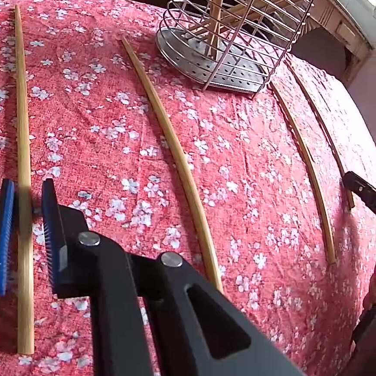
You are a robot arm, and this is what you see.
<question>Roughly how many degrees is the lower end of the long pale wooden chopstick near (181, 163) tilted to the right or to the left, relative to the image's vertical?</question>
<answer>20° right</answer>
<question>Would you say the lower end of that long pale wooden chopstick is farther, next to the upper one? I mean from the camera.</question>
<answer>No</answer>
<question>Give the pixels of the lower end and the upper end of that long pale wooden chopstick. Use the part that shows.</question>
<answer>(216, 293) and (122, 38)</answer>
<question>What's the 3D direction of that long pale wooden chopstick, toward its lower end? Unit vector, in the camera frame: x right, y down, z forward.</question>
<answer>(0.34, 0.89, -0.29)</answer>
